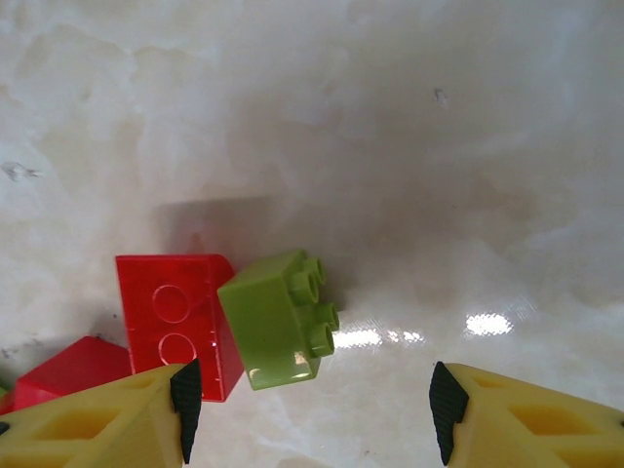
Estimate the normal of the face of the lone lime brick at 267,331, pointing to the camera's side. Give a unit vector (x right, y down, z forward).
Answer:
[-0.17, 0.18, -0.97]
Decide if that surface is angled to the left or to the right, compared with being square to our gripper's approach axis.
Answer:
Left
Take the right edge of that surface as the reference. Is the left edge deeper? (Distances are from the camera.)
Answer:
Yes
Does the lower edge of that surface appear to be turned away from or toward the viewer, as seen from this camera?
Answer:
Away
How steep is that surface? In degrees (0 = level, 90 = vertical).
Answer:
0°
